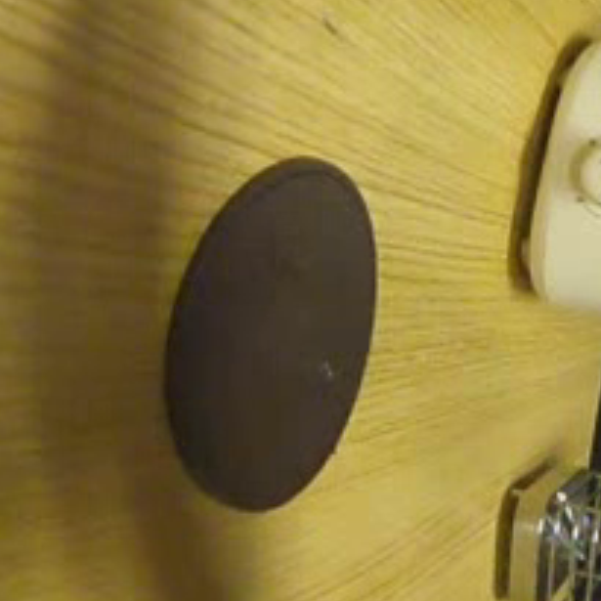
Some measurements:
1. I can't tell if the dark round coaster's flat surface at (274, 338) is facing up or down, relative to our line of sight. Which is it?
Down
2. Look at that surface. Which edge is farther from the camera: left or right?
Right
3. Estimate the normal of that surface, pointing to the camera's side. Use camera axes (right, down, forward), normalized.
[0.82, 0.24, -0.51]
